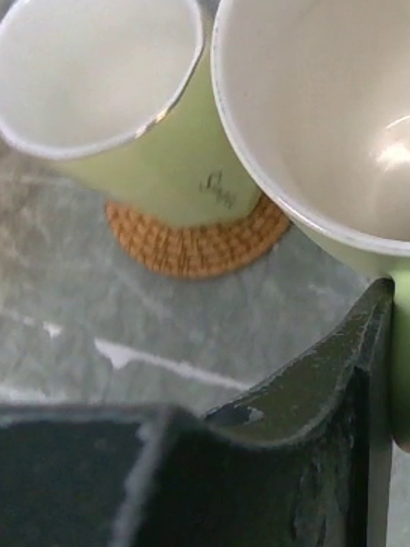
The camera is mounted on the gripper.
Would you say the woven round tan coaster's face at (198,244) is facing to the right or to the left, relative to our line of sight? to the left
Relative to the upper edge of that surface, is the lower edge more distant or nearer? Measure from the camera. nearer
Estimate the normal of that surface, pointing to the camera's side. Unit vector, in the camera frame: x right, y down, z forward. x=-0.40, y=-0.21, z=-0.89
